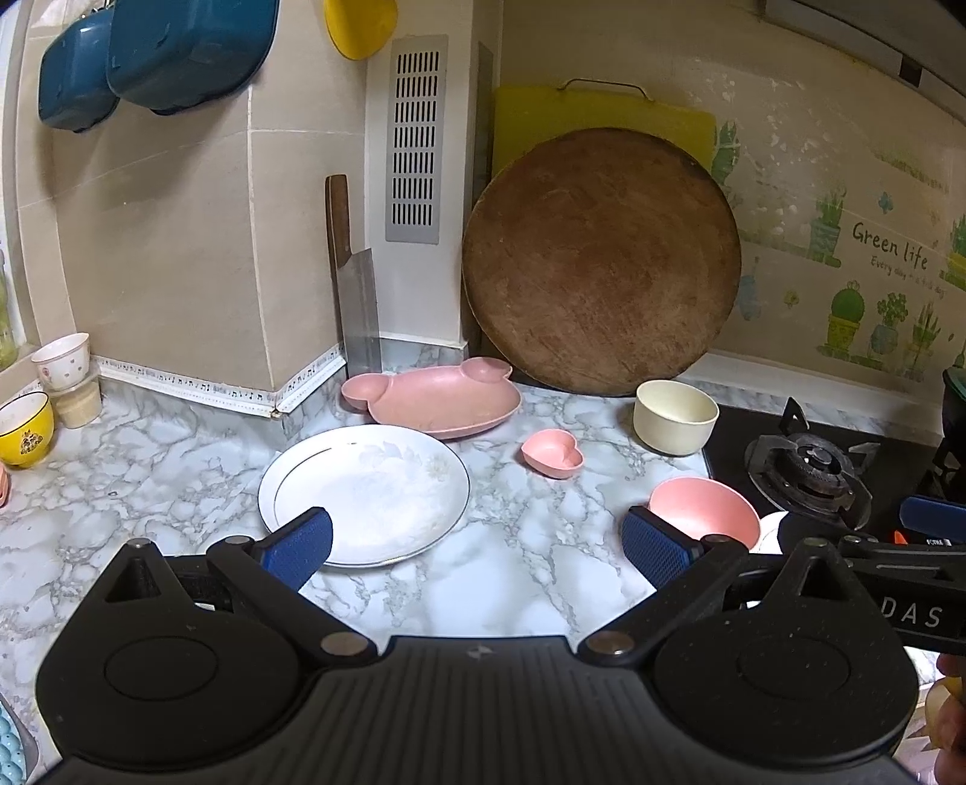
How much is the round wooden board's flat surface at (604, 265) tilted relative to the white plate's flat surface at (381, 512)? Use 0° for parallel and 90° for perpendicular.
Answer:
88°
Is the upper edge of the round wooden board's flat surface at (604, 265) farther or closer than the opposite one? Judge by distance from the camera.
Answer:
Closer
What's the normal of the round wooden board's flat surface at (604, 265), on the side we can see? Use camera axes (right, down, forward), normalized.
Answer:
[-0.13, 0.51, -0.85]
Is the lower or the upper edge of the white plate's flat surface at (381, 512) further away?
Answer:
The upper edge
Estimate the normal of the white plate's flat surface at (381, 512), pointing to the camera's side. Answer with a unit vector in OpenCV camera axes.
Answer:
[0.02, -0.87, -0.49]
